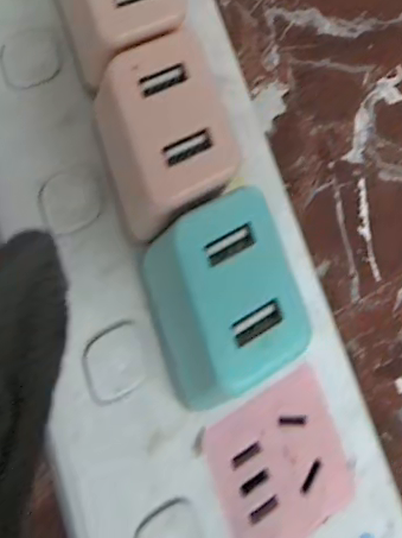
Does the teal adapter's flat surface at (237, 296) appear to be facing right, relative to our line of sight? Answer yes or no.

Yes.

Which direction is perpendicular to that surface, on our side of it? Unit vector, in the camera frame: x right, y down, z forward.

[0.22, -0.14, -0.97]

